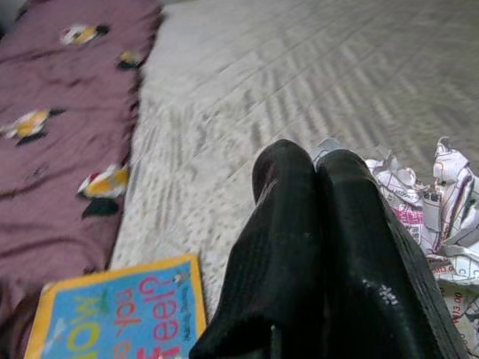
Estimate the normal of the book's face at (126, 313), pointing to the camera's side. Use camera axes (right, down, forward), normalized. [-0.04, -0.73, -0.68]
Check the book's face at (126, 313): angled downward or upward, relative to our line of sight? Upward
